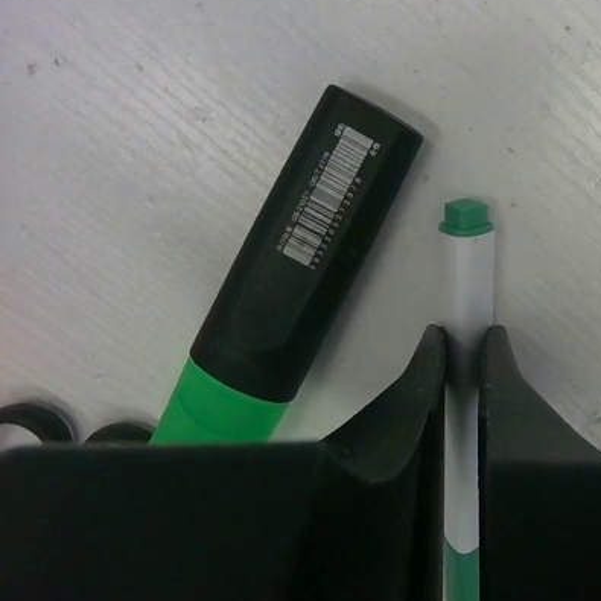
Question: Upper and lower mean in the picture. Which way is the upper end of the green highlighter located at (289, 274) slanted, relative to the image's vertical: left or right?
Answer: right

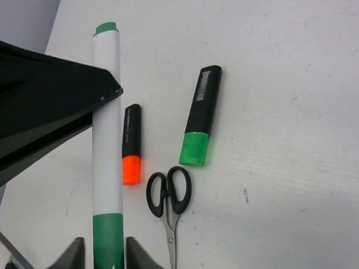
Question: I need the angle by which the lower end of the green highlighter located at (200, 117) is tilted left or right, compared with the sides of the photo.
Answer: left by 12°

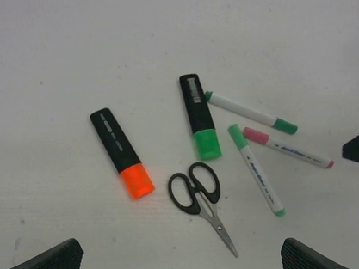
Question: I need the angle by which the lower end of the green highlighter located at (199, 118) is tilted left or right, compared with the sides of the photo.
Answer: right by 15°

